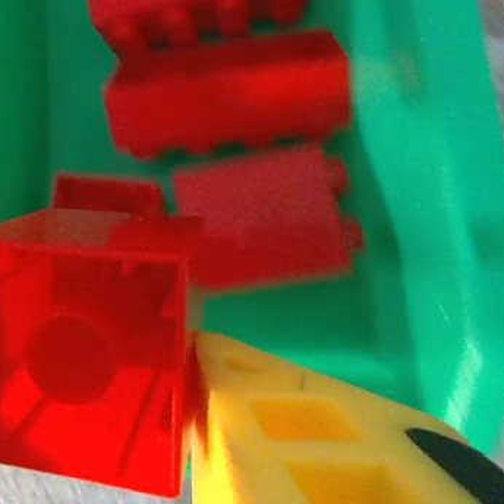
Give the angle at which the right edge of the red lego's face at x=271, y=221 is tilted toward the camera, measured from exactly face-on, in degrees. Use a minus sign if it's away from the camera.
0
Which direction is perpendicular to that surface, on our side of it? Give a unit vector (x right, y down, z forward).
(-0.03, 0.01, -1.00)
